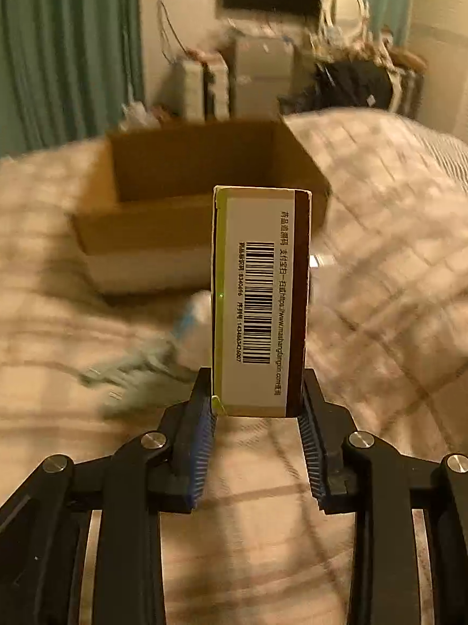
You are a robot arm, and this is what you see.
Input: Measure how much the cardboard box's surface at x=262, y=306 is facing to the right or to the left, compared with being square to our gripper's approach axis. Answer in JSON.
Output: {"direction": "left", "degrees": 2}
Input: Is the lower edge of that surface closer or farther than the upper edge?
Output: Farther.
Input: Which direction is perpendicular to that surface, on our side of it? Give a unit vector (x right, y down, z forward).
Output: (-0.09, 0.18, -0.98)
